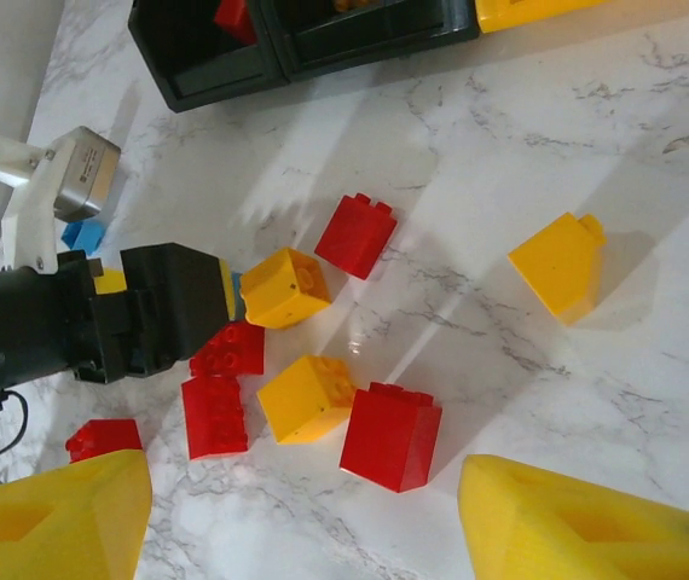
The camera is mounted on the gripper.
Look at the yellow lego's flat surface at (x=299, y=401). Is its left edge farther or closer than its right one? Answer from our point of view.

farther

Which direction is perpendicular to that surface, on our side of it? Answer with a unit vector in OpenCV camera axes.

[-0.52, -0.21, -0.83]

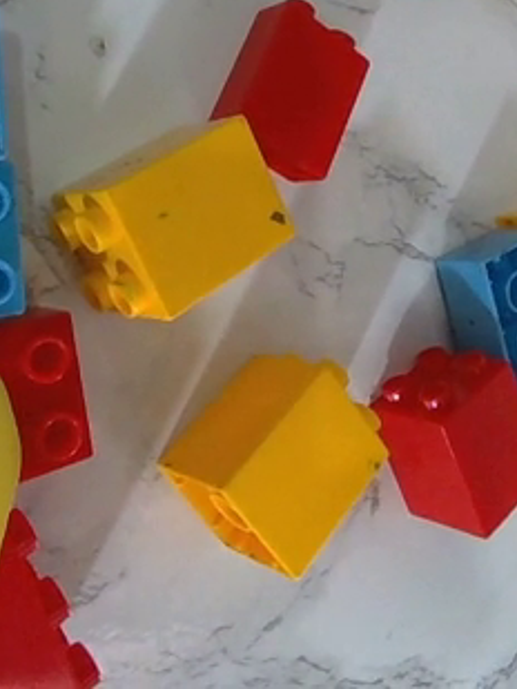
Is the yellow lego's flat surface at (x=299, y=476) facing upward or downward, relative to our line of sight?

down

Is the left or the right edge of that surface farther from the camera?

the right edge

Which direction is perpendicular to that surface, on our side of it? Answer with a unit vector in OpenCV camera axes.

[0.53, 0.09, -0.84]

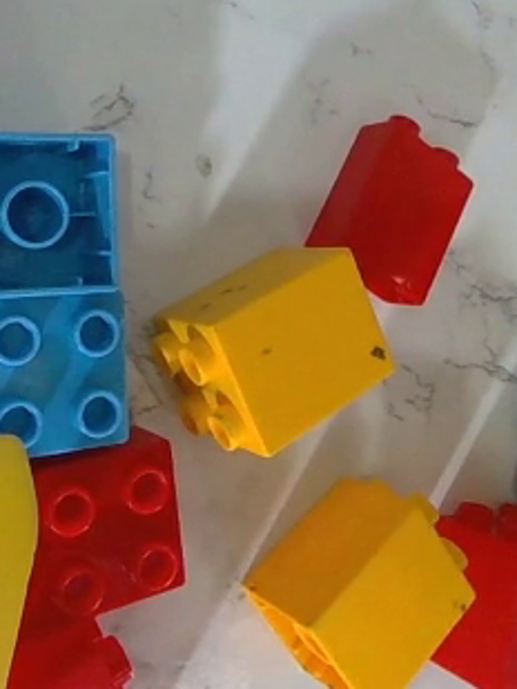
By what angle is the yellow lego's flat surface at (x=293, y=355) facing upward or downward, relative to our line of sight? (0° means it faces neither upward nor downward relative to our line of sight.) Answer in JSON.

{"direction": "down", "degrees": 6}

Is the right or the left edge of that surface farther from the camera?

the right edge

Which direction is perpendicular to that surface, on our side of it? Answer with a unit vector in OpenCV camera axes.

[0.48, 0.08, -0.87]

